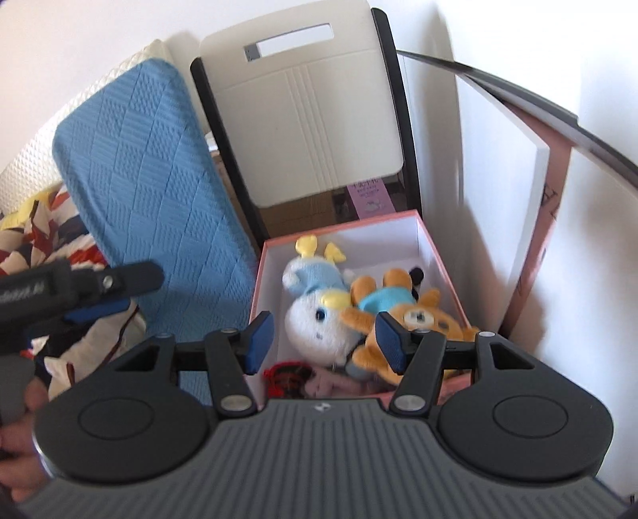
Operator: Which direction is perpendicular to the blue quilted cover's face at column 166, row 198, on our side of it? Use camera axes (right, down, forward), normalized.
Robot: [-0.10, 0.63, -0.77]
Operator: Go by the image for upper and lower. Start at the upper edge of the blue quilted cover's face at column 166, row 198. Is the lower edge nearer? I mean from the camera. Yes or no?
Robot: No
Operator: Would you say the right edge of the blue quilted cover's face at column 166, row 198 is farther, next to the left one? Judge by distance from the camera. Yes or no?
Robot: No
